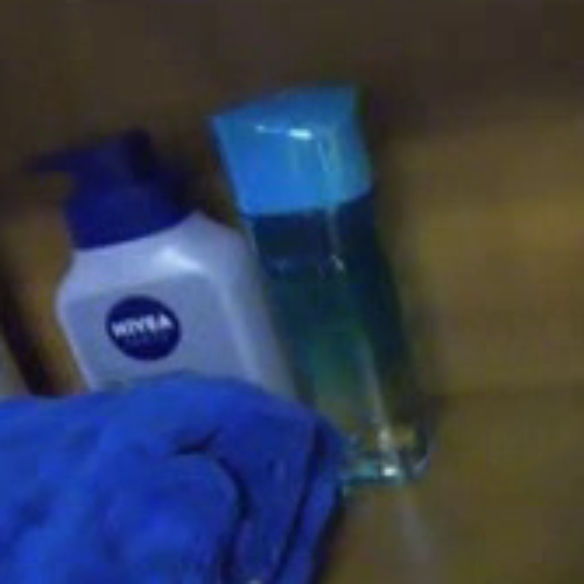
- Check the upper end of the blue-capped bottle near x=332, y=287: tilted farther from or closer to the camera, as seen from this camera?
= closer to the camera
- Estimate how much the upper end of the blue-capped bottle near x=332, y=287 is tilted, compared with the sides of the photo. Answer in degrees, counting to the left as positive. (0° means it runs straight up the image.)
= 17
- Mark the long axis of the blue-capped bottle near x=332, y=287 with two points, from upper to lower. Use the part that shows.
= x=278, y=94 and x=393, y=482
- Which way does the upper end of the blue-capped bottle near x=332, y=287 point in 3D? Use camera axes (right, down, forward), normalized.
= [-0.26, -0.87, -0.41]
